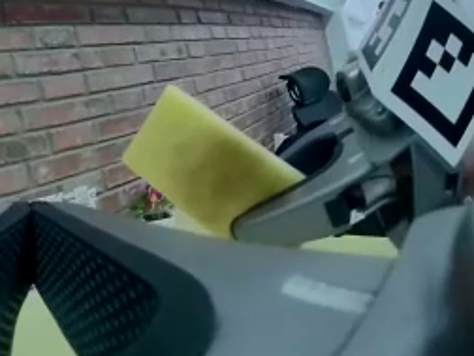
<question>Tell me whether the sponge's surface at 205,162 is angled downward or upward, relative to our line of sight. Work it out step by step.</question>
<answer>Normal (right, down, forward): (0.09, 0.22, -0.97)
Result: Downward.</answer>
